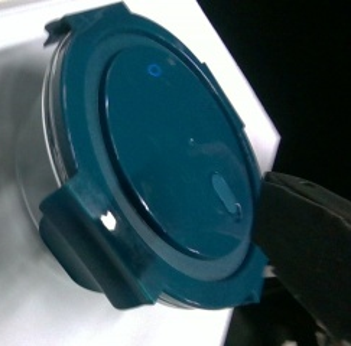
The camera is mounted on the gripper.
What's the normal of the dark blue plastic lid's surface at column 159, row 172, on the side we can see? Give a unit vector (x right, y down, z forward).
x=0.76, y=-0.32, z=-0.57
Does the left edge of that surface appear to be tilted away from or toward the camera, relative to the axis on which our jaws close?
Toward
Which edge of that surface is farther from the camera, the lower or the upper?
Upper
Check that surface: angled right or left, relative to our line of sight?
Right
